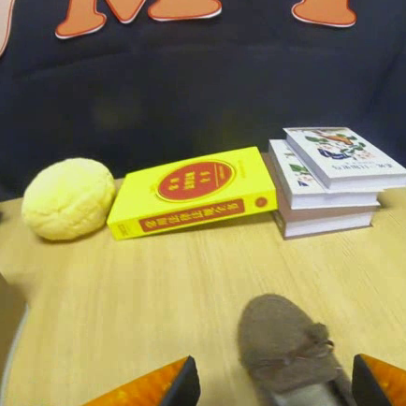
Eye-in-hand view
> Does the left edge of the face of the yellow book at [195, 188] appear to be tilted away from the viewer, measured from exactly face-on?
yes
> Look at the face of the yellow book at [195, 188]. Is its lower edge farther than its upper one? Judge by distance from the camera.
no
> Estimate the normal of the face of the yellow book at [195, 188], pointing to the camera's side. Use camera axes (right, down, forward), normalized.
[-0.21, -0.80, -0.56]
